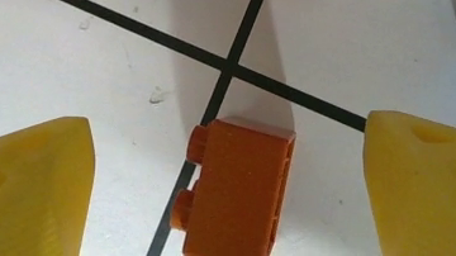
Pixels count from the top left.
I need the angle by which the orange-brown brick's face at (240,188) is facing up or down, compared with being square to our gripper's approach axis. 41° up
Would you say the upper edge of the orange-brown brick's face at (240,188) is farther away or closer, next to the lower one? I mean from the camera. Closer
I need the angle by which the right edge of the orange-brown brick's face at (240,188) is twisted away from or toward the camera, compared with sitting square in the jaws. 9° toward
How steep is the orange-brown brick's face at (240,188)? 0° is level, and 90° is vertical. 3°
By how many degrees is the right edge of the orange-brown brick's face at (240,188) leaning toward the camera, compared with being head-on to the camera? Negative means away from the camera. 7
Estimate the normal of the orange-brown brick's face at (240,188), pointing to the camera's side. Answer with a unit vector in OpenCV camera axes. (-0.15, 0.08, -0.99)
